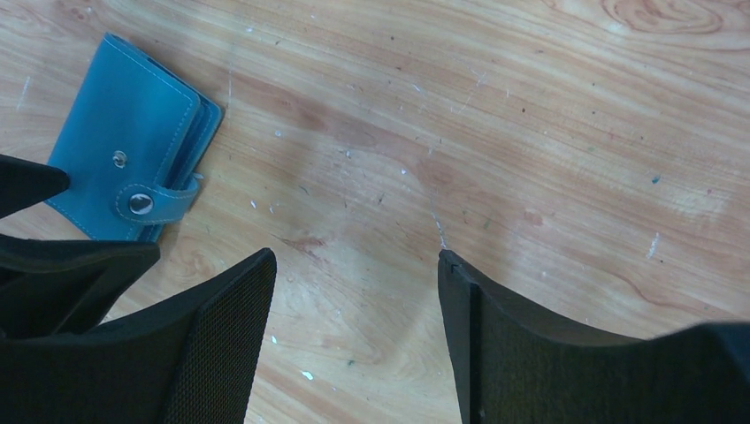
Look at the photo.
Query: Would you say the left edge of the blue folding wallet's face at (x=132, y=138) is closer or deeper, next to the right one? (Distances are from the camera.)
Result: Deeper
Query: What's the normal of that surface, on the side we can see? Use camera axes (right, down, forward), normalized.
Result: [-0.22, 0.07, -0.97]
